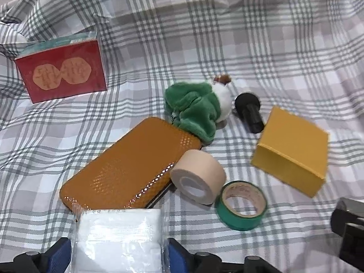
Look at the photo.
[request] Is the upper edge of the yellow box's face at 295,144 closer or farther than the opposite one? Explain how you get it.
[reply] Normal (right, down, forward): [0.00, -0.72, -0.69]
Result: Farther.
